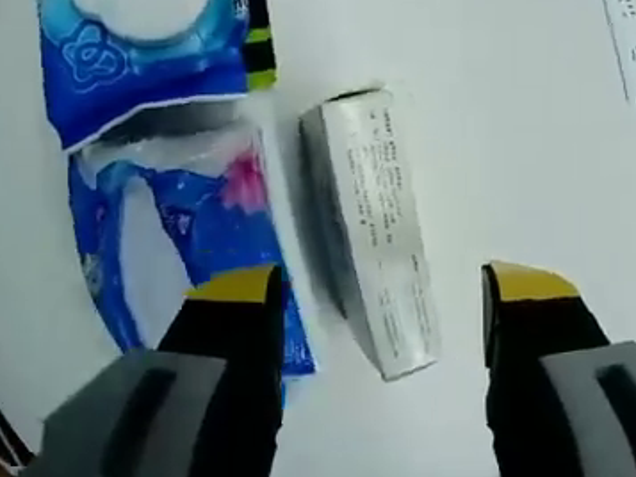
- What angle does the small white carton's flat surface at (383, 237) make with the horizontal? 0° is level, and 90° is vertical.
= 1°
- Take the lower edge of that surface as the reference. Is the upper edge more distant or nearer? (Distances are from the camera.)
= nearer
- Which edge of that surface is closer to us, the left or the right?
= the left edge
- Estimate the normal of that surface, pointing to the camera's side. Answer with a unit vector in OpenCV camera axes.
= (0.13, 0.25, -0.96)
